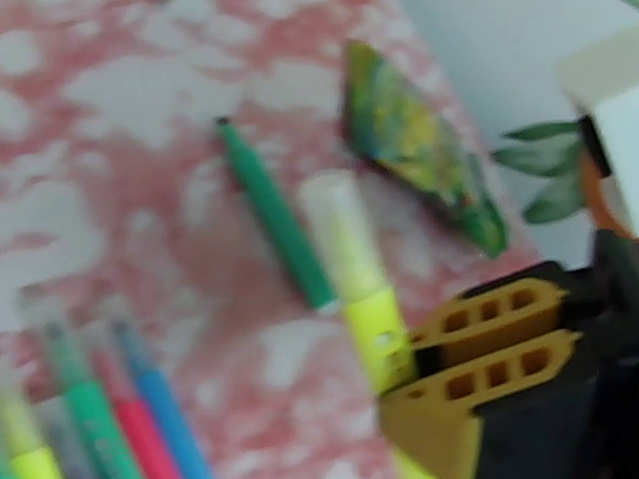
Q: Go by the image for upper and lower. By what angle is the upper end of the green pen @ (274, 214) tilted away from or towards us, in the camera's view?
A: 4° away
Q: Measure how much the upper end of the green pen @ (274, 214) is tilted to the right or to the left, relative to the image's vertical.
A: 29° left
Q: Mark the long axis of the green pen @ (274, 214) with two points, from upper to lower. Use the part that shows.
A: (219, 118) and (328, 311)
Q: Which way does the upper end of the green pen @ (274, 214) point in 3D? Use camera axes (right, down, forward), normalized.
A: [-0.49, -0.87, 0.02]
